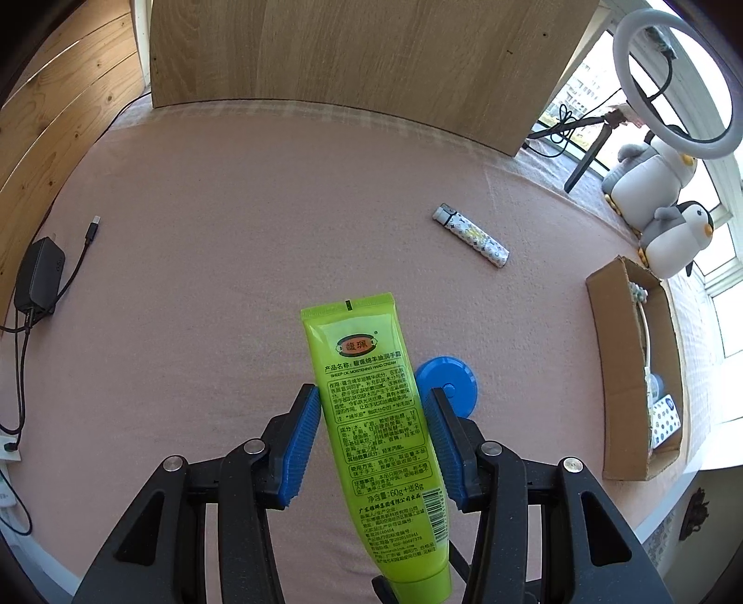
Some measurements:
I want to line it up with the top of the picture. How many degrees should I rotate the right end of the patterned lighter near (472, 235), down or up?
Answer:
Turn it 38° up
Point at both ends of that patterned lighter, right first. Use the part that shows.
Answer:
(506, 263) and (436, 208)
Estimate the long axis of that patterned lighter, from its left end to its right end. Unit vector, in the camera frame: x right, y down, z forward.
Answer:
(0.81, 0.59, -0.04)
